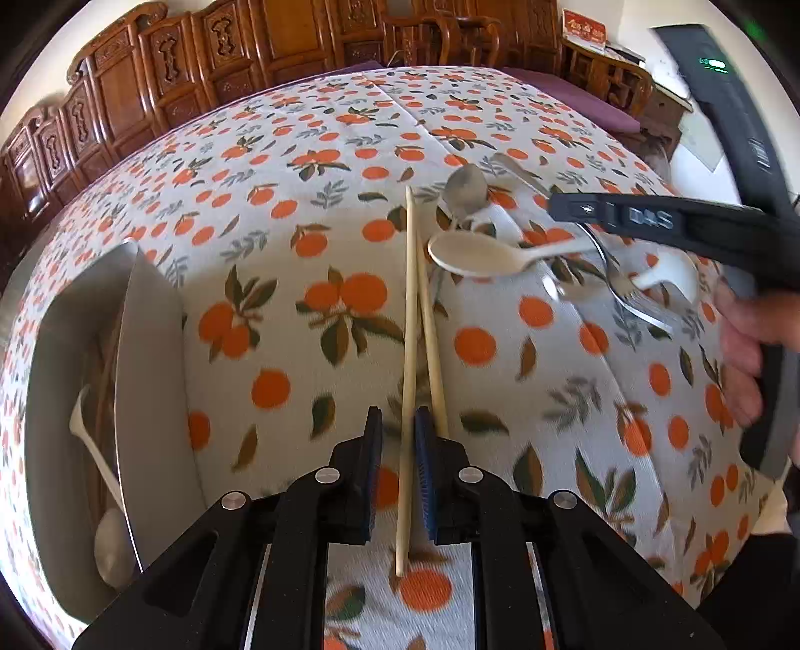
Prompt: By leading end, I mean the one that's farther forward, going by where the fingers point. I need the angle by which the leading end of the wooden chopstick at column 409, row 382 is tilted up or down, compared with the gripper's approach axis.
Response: Up by 48°

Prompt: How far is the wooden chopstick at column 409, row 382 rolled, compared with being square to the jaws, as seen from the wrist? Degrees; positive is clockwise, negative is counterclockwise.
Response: 3

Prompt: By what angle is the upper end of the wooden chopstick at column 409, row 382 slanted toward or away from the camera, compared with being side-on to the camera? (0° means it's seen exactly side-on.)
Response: Away by 29°

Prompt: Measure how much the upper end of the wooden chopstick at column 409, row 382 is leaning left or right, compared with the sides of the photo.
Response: Right by 2°

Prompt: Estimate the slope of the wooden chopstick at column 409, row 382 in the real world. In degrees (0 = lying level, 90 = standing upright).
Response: 1°

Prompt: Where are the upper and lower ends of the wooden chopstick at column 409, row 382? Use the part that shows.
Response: column 412, row 185 and column 402, row 576

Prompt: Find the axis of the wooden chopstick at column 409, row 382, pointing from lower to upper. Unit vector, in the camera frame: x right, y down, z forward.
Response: x=0.04, y=-0.87, z=0.49

